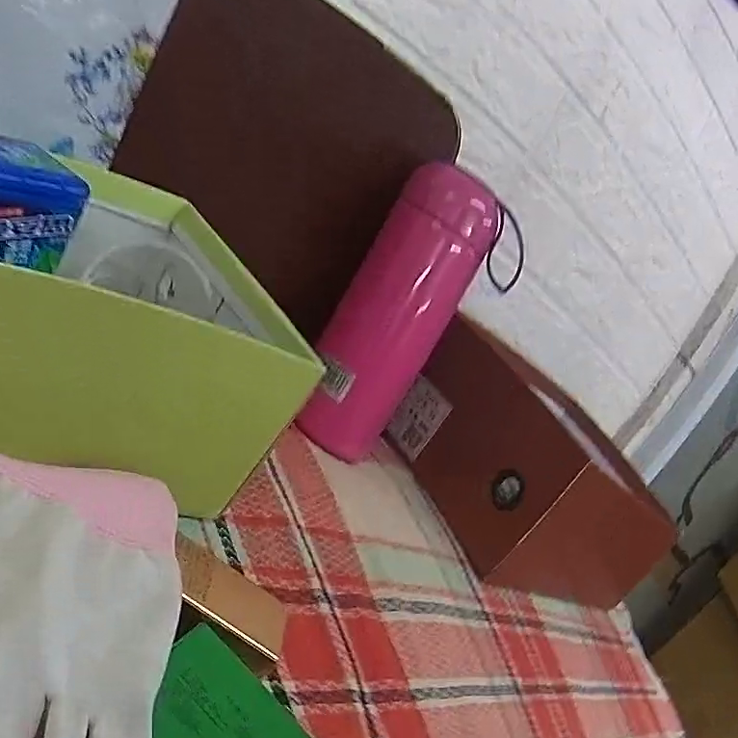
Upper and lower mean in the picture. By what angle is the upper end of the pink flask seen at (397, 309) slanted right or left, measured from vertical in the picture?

right by 26 degrees

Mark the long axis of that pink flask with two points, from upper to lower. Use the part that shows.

(462, 169) and (323, 448)

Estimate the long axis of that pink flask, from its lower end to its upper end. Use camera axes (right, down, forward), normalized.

x=0.50, y=-0.86, z=-0.02

